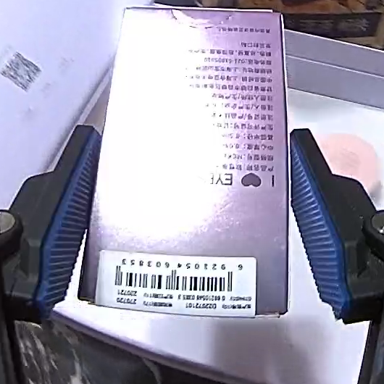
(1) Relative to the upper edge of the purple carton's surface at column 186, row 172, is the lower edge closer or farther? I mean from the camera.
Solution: Closer.
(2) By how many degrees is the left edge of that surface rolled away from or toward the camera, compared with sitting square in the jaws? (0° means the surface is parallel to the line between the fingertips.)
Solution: 0°.
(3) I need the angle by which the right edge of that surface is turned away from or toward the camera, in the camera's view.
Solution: 0°.
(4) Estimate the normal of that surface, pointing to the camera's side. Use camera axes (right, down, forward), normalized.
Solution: x=0.02, y=-0.24, z=-0.97
